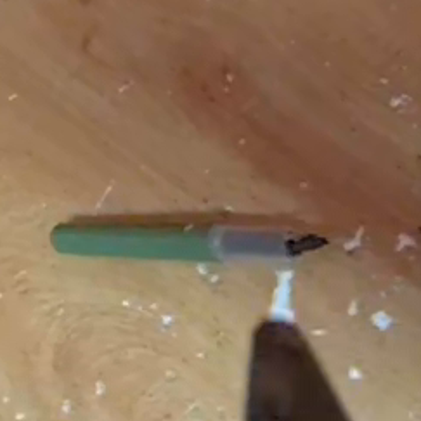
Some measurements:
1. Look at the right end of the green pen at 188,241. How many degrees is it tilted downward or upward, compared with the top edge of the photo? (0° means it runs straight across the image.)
2° downward
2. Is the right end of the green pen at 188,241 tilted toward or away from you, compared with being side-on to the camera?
Toward me
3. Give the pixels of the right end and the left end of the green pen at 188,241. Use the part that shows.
326,245 and 52,236
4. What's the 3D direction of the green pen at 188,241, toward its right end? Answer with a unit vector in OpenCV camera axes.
[0.78, -0.01, -0.62]
